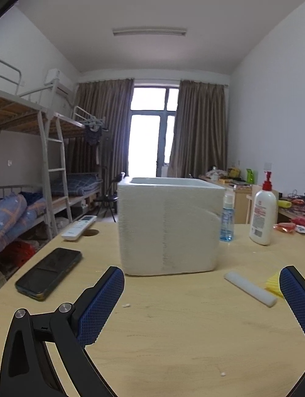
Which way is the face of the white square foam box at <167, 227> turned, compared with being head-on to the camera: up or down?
down
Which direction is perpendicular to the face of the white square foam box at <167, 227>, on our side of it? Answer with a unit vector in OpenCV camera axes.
[0.06, 0.20, -0.98]
